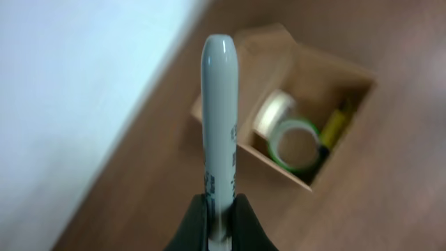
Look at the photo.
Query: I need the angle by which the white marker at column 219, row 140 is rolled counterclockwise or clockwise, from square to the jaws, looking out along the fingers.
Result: 0°.
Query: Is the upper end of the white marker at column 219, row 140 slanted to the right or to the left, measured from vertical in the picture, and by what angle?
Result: 0°.
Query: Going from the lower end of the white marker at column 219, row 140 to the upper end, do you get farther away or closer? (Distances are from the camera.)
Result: Closer.
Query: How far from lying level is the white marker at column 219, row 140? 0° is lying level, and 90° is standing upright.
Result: 29°.
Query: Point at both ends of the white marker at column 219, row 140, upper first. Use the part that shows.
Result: column 219, row 35 and column 220, row 250
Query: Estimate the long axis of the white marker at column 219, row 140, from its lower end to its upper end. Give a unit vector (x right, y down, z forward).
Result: x=0.00, y=-0.93, z=-0.36
